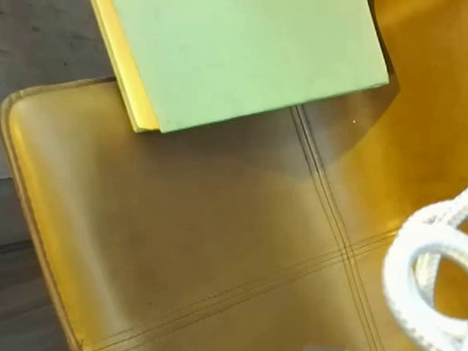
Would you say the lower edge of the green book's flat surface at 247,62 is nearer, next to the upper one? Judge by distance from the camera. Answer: yep
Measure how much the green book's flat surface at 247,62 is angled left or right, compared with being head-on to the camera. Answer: right by 28°
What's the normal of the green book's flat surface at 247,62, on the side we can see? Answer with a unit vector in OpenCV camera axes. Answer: x=0.42, y=-0.16, z=-0.89
